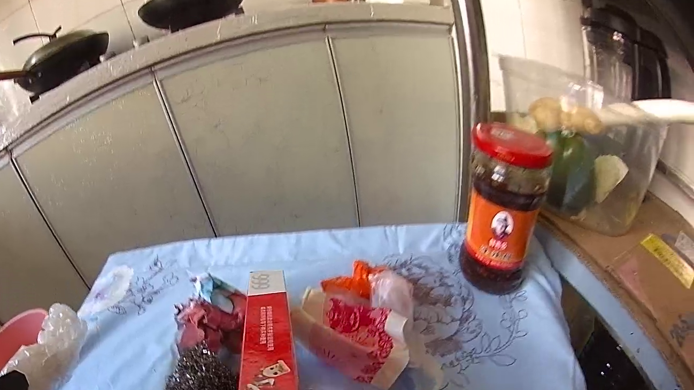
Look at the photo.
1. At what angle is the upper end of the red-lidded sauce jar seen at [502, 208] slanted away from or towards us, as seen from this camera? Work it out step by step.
Ends: upper [508, 125]; lower [485, 291]
Axis, lower to upper (right, down, forward): x=-0.12, y=-0.88, z=-0.46
Result: 30 degrees towards us
